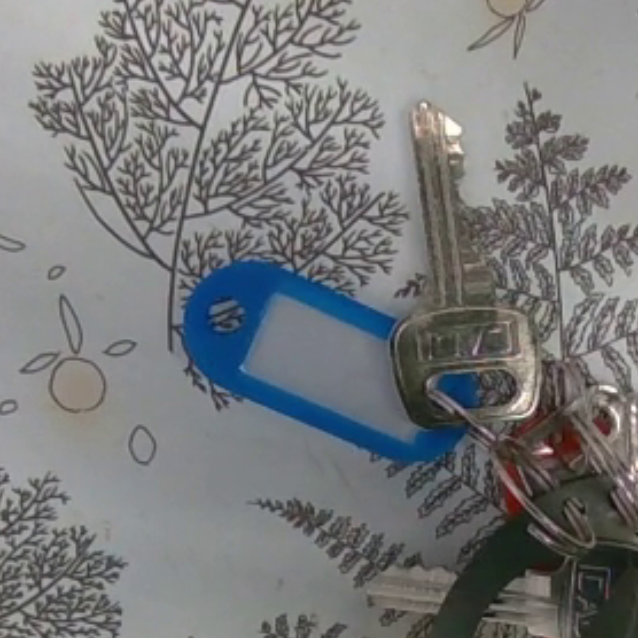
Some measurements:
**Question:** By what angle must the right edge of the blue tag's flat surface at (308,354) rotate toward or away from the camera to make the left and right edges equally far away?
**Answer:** Turn it 16° away from the camera.

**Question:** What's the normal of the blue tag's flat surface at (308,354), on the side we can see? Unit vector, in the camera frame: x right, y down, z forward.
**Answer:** (-0.27, -0.02, -0.96)

